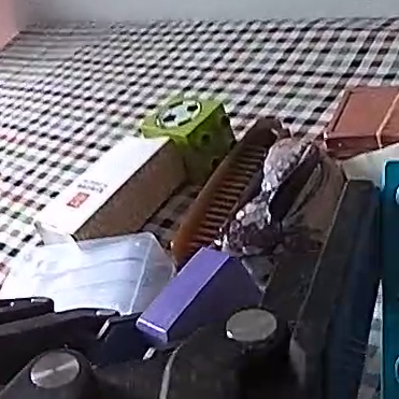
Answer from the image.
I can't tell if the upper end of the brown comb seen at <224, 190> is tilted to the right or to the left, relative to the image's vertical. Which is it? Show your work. Ends: upper <275, 118>; lower <174, 262>
Result: Right
